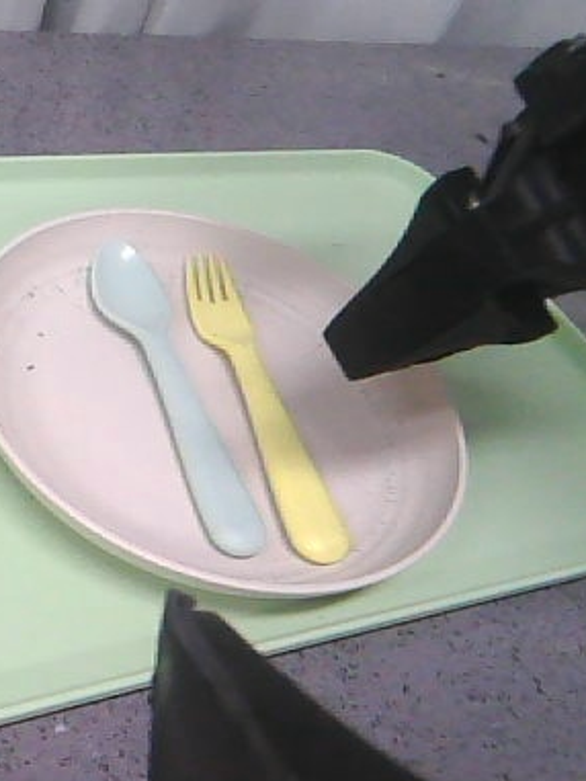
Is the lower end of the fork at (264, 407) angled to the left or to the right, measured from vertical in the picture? right
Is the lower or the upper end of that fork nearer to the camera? lower
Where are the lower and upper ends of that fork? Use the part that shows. (332, 563) and (197, 254)
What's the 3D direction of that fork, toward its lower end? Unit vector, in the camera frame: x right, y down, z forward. (0.33, 0.72, -0.62)
